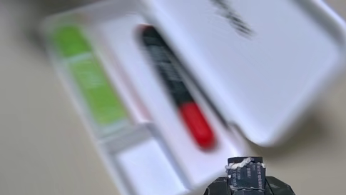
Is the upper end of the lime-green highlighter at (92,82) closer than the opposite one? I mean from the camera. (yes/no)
No.
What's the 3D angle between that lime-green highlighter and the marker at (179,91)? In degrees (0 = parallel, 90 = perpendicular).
5°.
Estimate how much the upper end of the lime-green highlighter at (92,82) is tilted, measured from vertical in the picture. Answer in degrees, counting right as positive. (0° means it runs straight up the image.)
-28
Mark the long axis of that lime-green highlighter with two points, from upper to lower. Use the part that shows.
(62,25) and (118,131)
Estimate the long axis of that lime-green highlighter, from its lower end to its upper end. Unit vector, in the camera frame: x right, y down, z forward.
x=-0.45, y=-0.69, z=0.57
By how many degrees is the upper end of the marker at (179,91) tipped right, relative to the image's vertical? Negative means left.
-28
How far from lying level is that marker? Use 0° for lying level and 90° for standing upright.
1°.
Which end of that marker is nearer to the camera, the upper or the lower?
The lower end.
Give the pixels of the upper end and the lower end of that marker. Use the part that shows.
(144,27) and (209,148)
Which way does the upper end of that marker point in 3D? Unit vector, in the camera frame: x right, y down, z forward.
x=-0.36, y=-0.71, z=0.61
